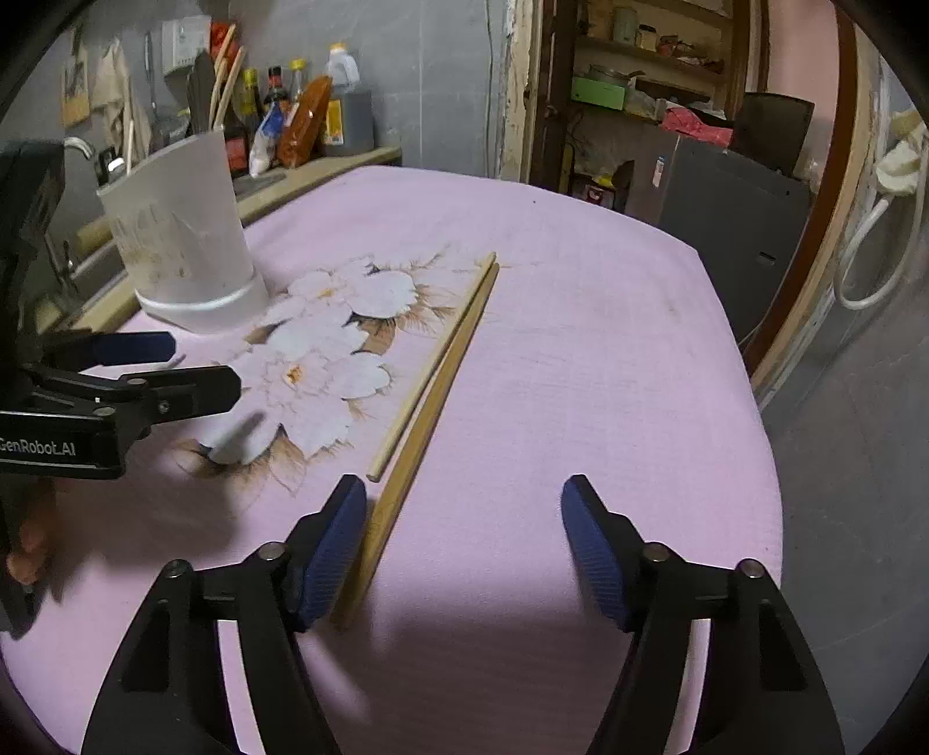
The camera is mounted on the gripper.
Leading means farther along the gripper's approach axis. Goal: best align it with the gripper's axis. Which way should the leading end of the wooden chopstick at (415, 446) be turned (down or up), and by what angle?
Turn it down by 33 degrees
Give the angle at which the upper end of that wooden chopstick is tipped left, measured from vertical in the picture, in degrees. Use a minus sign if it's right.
-23
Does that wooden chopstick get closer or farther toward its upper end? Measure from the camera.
Farther
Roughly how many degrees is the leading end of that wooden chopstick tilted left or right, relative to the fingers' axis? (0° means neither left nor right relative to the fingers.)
Right by 19 degrees
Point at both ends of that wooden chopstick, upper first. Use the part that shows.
(496, 264) and (339, 627)
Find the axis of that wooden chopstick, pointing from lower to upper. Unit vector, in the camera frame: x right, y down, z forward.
x=0.27, y=-0.69, z=0.67
